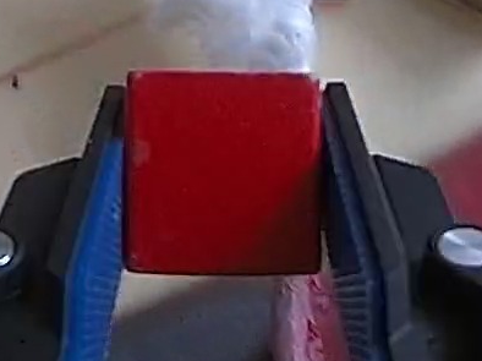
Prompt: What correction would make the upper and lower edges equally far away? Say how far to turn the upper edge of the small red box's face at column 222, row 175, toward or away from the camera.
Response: turn it away from the camera by 4°

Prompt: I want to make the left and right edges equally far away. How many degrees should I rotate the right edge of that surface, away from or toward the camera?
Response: turn it away from the camera by 3°

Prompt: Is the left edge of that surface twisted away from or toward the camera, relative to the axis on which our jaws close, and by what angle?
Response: away from the camera by 3°

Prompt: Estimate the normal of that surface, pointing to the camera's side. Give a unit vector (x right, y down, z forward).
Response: [-0.03, 0.08, -1.00]

